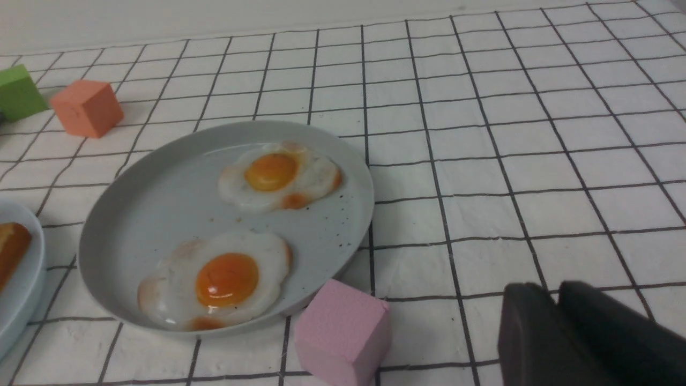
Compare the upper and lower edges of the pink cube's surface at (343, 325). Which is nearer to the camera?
lower
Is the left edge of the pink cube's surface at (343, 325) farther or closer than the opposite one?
farther
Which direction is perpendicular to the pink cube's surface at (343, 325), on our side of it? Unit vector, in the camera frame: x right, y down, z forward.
x=-0.13, y=-0.72, z=-0.68
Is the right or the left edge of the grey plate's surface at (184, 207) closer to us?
right
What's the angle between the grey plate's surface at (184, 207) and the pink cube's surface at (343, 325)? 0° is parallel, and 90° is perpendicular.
3°
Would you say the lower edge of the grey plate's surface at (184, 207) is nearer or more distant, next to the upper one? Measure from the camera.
nearer
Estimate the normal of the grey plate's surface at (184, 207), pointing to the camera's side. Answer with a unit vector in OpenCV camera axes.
x=-0.10, y=-0.76, z=-0.64
